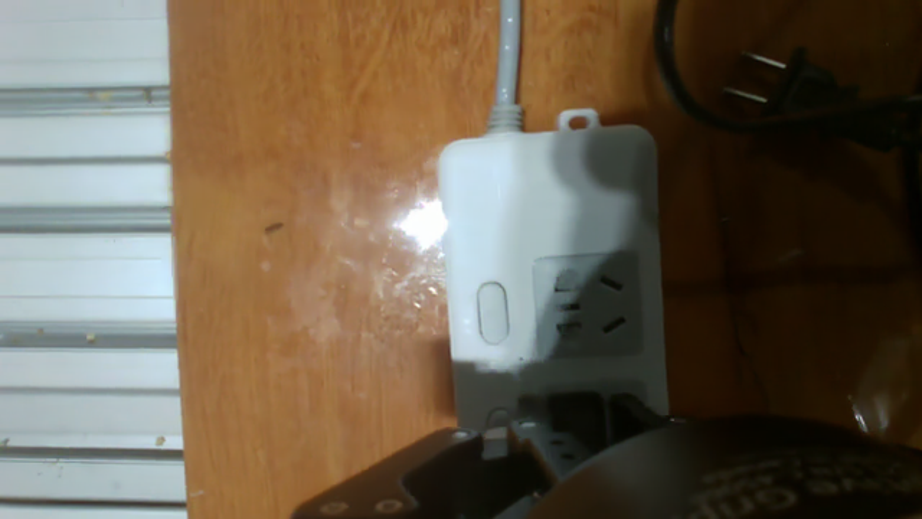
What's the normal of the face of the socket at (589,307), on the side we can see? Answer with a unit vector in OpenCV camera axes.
[-0.05, 0.09, -0.99]
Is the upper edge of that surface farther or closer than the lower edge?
closer
